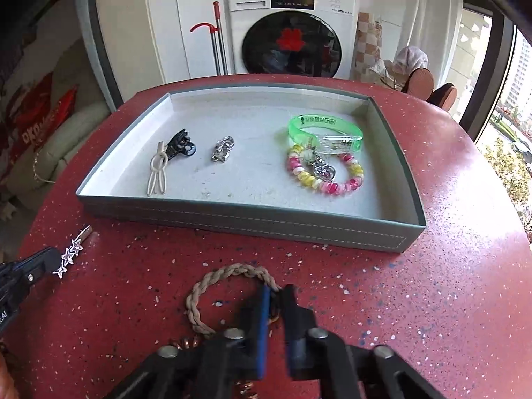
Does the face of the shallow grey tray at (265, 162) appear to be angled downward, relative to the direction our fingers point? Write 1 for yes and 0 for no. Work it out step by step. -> Normal (right, down, forward): x=-0.05, y=-0.64, z=-0.77
Fingers: x=0.03, y=-0.08, z=1.00
Result: 0
